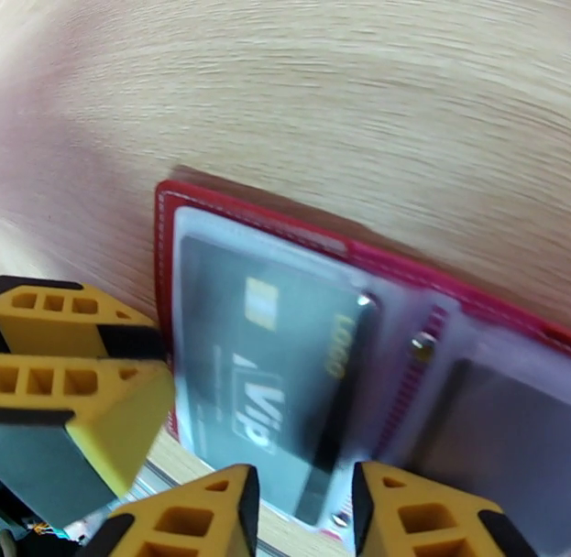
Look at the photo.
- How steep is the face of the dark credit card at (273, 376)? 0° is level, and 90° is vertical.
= 1 degree
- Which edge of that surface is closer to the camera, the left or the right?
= right
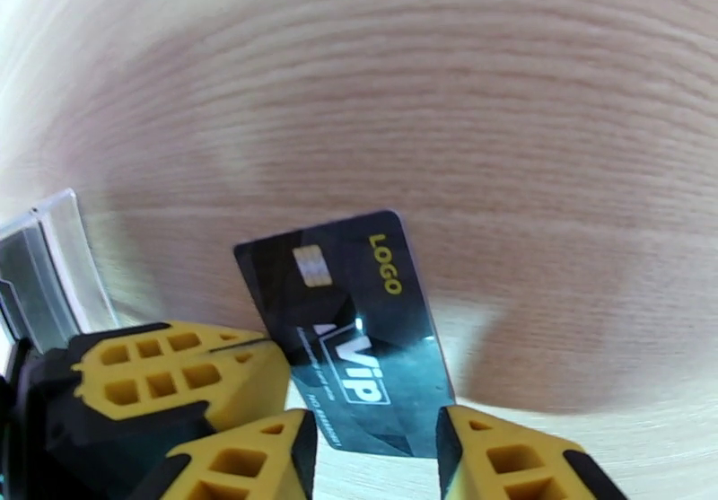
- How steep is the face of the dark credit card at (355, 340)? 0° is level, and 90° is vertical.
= 1 degree
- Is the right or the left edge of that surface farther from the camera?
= left
